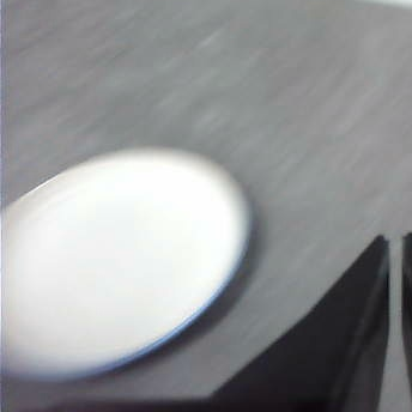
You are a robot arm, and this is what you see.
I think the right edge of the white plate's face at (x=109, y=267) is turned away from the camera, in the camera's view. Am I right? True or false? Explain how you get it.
Normal (right, down, forward): [-0.20, -0.64, -0.74]
Result: false
